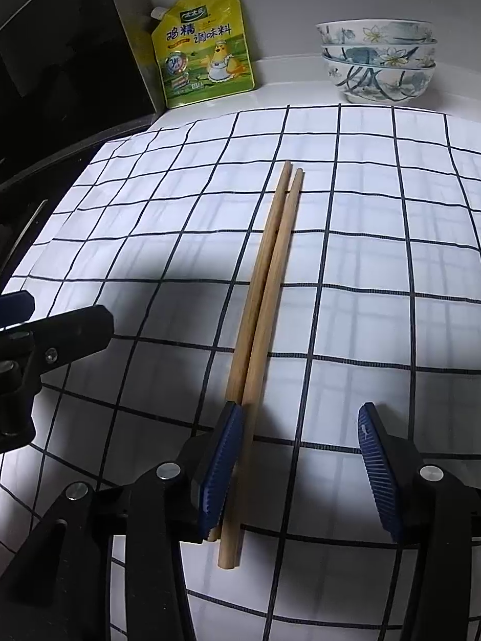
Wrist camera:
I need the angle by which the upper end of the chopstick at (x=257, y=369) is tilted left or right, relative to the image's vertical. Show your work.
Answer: Ends: upper (x=299, y=169); lower (x=226, y=569)
Result: 10° right.
